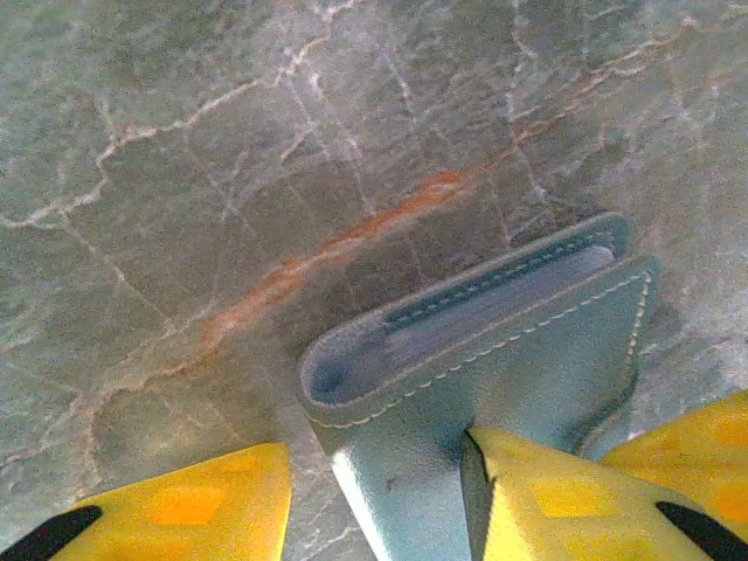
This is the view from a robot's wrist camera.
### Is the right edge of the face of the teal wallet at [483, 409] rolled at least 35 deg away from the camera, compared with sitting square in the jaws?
Nope.

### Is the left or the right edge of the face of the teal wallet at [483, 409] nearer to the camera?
Left.

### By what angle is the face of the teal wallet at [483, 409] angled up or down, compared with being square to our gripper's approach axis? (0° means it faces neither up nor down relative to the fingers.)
Down by 6 deg.

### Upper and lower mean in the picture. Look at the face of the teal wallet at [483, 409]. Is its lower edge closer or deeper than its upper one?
Deeper.

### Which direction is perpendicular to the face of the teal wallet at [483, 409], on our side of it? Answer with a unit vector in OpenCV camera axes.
x=0.38, y=0.49, z=-0.79

